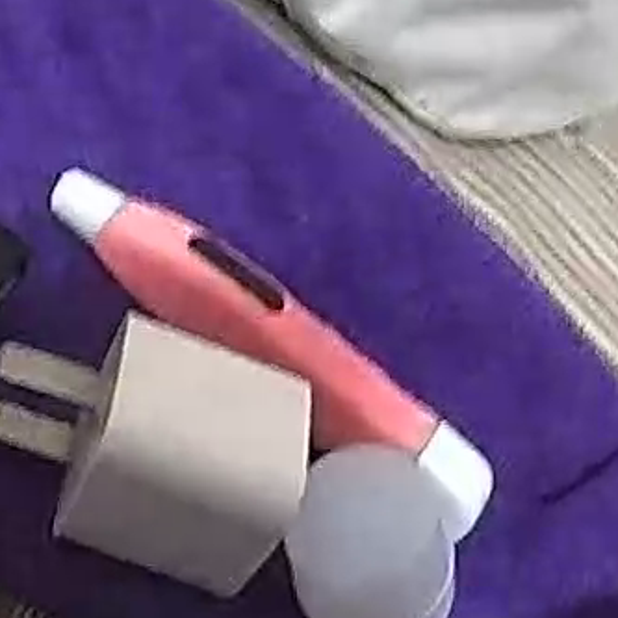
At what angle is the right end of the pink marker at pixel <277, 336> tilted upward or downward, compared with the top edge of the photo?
down by 35 deg
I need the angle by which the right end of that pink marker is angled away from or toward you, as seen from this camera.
toward by 6 deg
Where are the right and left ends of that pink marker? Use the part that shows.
<490, 497> and <52, 190>
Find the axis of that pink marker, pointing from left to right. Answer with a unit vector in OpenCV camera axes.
x=0.84, y=0.54, z=-0.09
